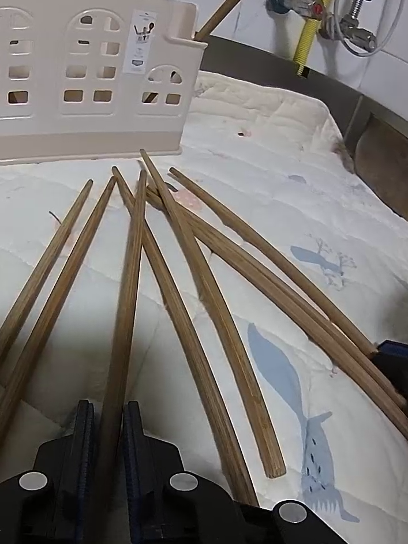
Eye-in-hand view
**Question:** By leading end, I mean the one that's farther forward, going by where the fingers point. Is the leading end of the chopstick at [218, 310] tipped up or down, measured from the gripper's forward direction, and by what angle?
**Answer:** up by 38 deg

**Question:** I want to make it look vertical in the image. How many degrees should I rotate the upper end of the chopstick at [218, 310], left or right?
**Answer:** turn it right by 23 deg

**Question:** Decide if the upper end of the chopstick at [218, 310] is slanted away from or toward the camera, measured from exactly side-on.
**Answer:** away

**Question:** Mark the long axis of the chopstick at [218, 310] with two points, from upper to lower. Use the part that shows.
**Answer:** [141, 150] and [278, 476]

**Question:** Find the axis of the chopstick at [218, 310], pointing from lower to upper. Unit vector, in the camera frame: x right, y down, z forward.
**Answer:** [-0.32, -0.70, 0.64]

